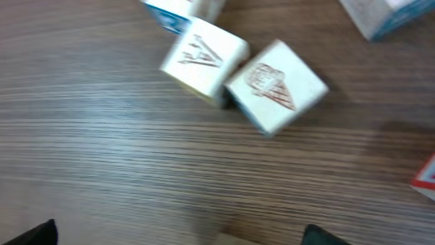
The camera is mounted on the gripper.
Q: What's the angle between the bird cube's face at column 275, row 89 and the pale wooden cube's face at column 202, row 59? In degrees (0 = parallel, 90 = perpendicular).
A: 2 degrees
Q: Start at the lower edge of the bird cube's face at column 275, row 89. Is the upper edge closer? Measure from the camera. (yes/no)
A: No
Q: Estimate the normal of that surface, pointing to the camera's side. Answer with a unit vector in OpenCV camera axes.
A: (-0.15, -0.14, -0.98)
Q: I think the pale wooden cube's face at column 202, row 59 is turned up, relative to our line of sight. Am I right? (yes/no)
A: Yes
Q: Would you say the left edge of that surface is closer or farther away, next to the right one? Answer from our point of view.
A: Farther away
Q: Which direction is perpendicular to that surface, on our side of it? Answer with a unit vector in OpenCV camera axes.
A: (-0.18, -0.15, -0.97)
